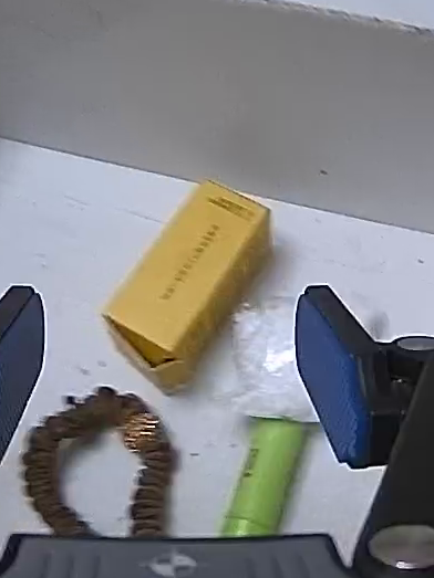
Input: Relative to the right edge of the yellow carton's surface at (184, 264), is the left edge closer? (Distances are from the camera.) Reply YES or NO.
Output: NO
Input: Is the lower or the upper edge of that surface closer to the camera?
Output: Lower.
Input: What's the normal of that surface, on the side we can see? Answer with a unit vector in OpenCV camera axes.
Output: x=-0.10, y=-0.46, z=-0.88
